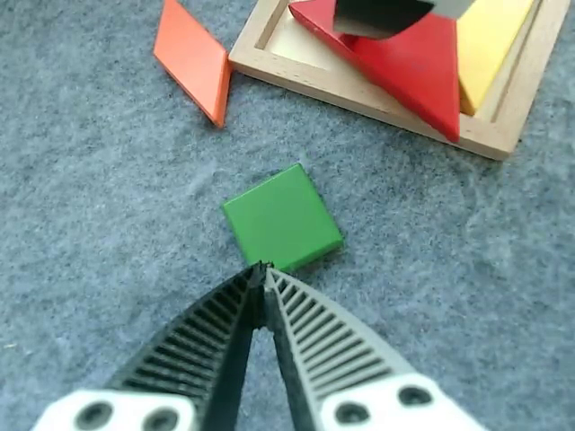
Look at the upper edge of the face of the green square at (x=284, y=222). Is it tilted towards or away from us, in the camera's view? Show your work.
Normal (right, down, forward): [-0.15, -0.27, -0.95]
Result: away from us
